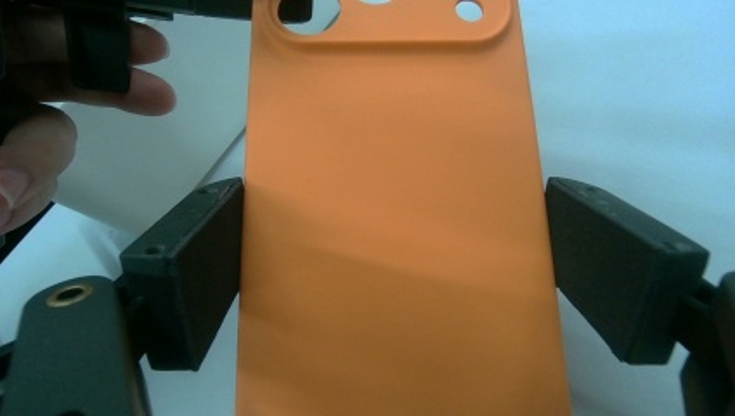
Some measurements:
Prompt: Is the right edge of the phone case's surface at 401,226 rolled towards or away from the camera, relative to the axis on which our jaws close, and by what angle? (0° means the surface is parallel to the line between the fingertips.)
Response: 1° towards the camera

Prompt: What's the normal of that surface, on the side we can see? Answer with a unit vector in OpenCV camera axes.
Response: (-0.02, -0.18, -0.98)

